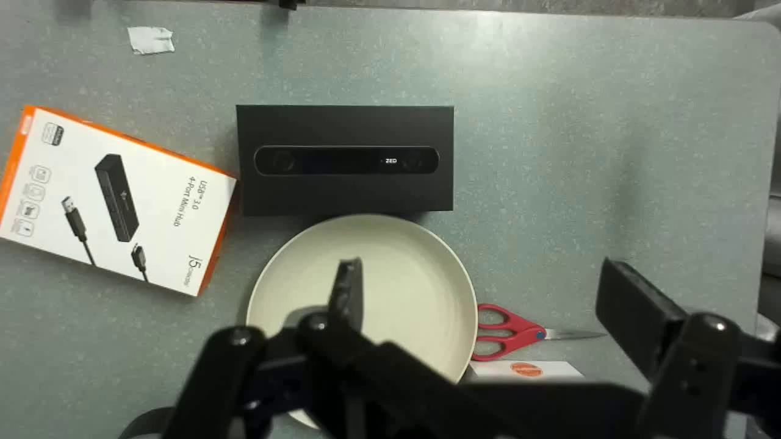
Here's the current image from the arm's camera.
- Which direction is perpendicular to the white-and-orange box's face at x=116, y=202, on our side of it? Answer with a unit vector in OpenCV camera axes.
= [0.14, 0.07, -0.99]
